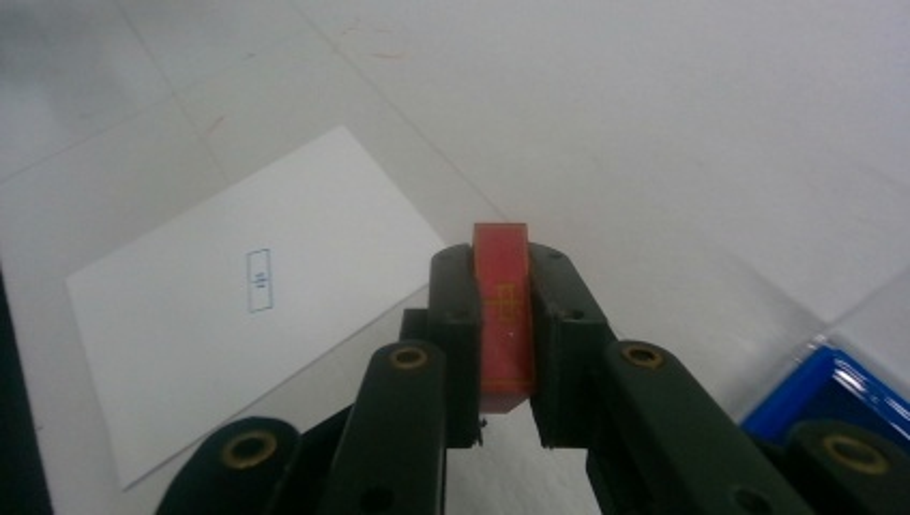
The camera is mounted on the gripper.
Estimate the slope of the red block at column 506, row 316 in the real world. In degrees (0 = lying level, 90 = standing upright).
5°

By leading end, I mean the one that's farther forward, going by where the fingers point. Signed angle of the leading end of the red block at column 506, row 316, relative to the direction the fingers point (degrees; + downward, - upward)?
-48

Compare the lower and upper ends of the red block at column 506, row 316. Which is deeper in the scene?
the upper end

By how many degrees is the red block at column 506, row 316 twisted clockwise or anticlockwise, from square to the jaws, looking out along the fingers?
0°

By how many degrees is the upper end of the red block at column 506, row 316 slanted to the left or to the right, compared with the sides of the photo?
3° to the left

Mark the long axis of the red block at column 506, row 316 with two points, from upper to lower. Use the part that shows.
column 501, row 223 and column 510, row 413

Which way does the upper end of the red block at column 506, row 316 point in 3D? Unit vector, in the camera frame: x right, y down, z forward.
x=0.00, y=-0.91, z=0.41

